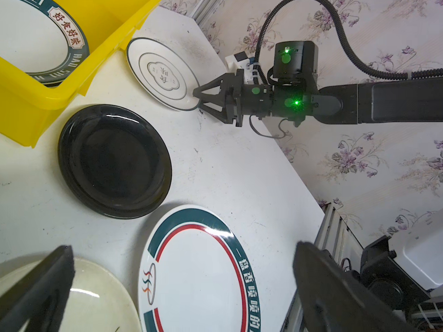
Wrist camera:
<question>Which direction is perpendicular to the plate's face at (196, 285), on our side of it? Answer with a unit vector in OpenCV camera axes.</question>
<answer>[0.69, -0.43, -0.58]</answer>
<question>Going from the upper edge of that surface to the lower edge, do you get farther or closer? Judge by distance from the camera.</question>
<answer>closer</answer>
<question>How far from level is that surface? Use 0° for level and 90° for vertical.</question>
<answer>2 deg</answer>
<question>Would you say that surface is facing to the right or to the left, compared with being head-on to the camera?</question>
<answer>right</answer>
